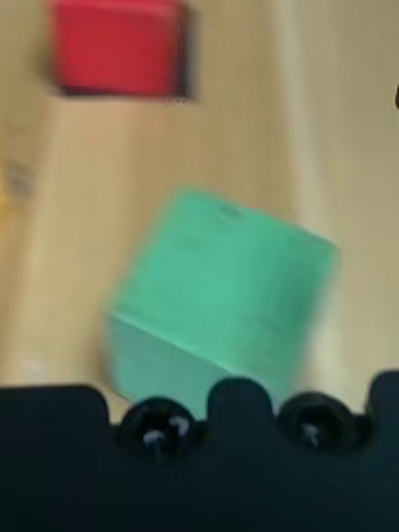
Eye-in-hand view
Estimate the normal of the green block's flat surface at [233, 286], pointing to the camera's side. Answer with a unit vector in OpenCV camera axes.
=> (0.04, -0.55, -0.83)
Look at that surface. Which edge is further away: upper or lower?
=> Upper
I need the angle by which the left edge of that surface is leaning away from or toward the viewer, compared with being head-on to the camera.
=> 5 deg toward
